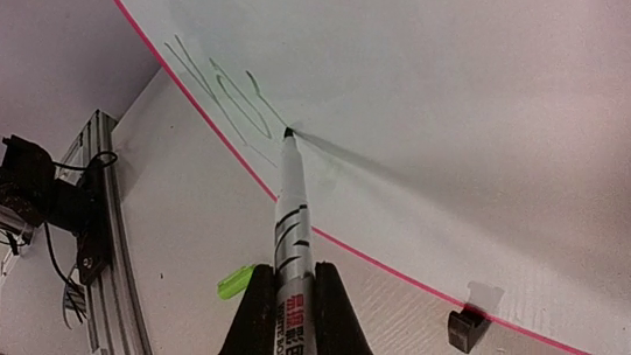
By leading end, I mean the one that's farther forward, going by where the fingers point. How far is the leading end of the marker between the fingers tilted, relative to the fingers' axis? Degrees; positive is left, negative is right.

1

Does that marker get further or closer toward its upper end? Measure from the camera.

Further

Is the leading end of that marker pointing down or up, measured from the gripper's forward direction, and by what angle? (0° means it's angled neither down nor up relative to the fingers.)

Down by 2°

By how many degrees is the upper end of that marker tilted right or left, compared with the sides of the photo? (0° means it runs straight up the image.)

Left by 1°

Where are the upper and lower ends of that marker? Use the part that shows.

(x=291, y=127) and (x=295, y=354)

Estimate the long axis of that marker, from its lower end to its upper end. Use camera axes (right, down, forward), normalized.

(-0.06, -0.63, 0.77)

